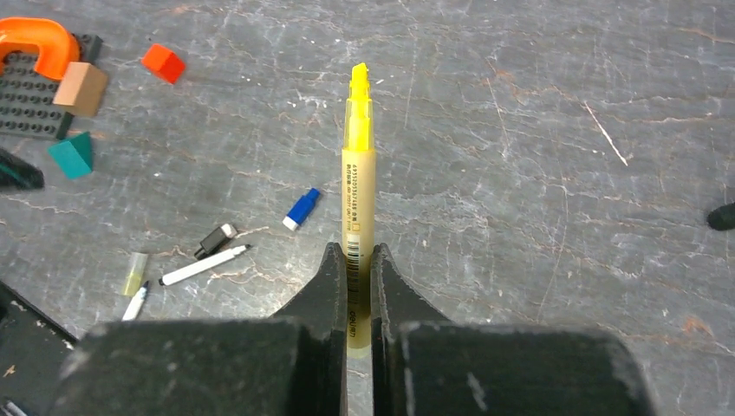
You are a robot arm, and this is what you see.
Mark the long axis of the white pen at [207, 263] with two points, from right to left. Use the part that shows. [250, 245] and [159, 284]
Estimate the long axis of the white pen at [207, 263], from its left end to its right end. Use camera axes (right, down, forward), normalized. x=0.92, y=-0.39, z=0.02
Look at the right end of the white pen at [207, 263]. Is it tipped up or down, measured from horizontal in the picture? up
